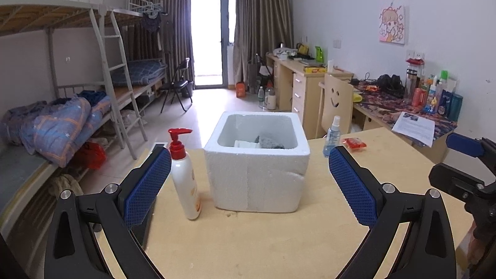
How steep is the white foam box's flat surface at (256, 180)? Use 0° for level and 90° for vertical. 90°
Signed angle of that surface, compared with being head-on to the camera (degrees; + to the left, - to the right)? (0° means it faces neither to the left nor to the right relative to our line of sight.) 4
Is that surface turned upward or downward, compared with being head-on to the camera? downward
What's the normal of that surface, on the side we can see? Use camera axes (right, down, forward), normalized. x=-0.09, y=0.52, z=-0.85
